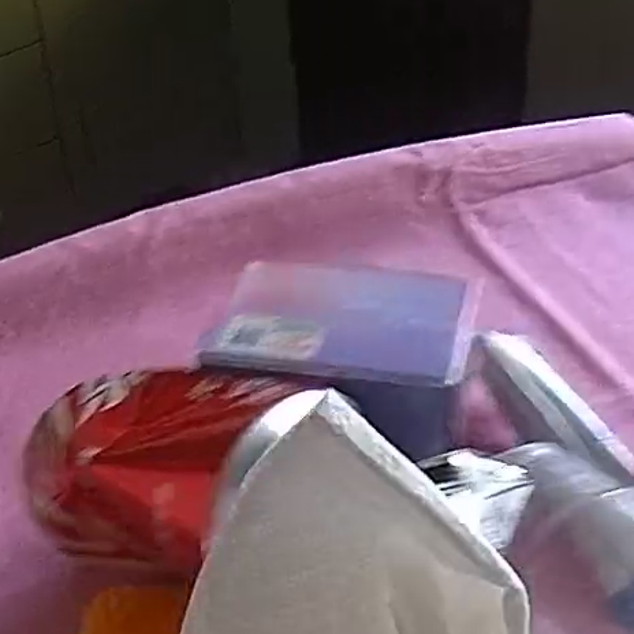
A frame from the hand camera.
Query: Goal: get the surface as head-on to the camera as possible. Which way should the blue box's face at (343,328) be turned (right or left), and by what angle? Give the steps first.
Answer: Normal (right, down, forward): x=-0.07, y=-0.81, z=-0.59
Result: Turn it 5° right
